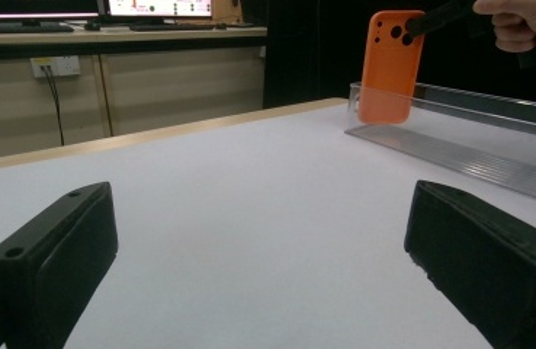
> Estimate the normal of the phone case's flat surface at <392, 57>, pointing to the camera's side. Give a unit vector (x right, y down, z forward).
[0.04, 0.40, -0.92]
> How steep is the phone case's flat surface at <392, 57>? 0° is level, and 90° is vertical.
86°
